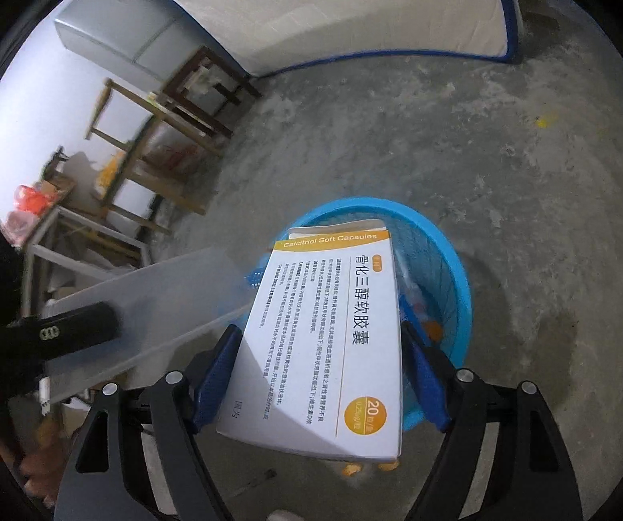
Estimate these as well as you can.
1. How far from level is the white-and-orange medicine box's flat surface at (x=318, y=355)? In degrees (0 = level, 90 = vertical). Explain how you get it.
Normal (right, down, forward): (-0.23, -0.69, -0.69)
Up: (-0.56, -0.31, -0.77)
Result: 29°
